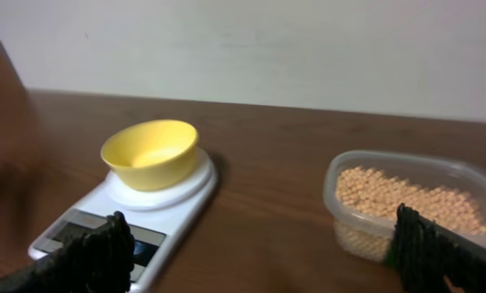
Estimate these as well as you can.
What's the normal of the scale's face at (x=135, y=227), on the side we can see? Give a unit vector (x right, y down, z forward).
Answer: [-0.10, -0.80, -0.59]
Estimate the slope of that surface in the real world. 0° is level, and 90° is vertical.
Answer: 6 degrees
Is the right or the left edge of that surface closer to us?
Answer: right
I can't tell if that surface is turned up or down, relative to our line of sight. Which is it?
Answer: up
